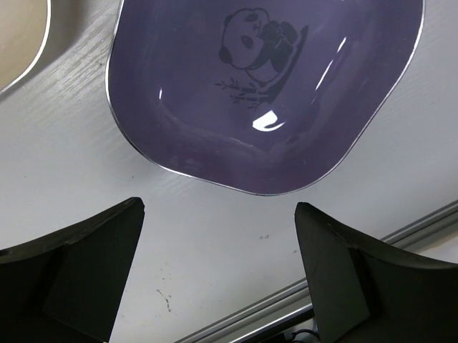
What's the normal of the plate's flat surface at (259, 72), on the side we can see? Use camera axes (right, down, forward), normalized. [0.16, 0.52, -0.84]
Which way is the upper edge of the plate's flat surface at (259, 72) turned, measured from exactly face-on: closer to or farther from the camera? closer
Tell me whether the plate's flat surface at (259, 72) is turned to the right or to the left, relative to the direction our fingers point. right
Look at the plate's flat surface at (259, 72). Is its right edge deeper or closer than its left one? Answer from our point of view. deeper
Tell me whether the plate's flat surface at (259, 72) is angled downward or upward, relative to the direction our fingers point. up
